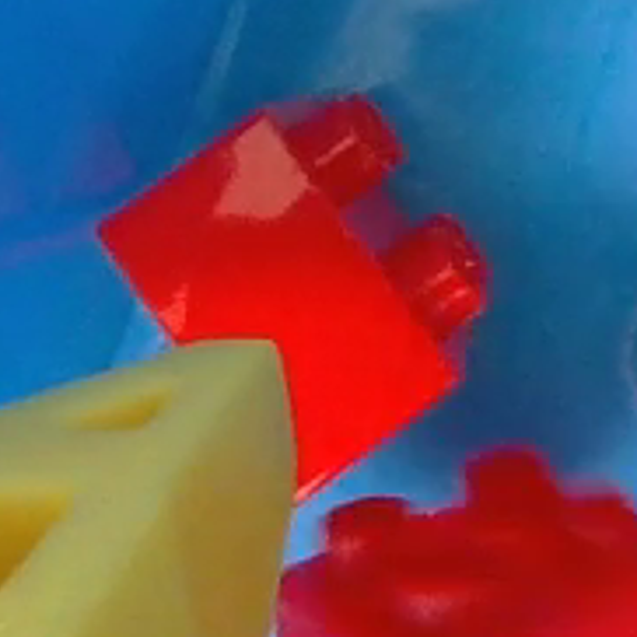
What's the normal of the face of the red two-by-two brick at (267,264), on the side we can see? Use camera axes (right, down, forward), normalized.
x=-0.23, y=0.03, z=-0.97
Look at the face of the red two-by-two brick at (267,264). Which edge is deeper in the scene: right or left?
left
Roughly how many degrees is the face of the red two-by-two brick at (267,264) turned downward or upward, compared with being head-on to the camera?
0 deg
